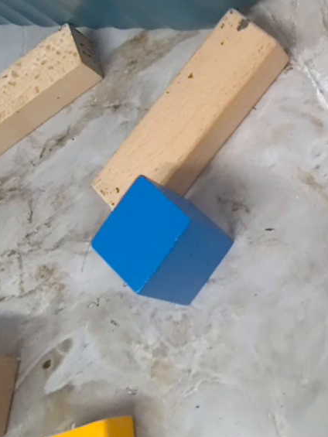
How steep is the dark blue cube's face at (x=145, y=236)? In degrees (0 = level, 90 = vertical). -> 2°.
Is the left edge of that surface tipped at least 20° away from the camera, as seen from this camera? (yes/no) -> Yes.
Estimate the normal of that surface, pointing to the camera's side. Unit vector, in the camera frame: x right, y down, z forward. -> x=-0.55, y=-0.25, z=-0.79
